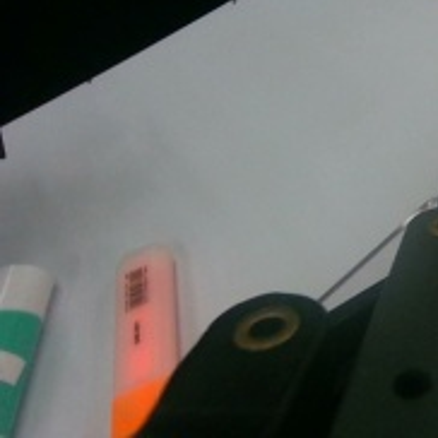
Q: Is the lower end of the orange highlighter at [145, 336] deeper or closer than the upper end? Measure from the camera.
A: closer
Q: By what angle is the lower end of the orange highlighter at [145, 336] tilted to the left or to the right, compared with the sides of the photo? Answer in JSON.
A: {"direction": "left", "degrees": 3}
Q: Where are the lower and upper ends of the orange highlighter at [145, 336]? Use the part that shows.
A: [140, 434] and [149, 246]
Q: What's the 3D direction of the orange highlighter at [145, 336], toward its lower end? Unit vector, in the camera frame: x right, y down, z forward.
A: (0.06, 0.75, -0.66)
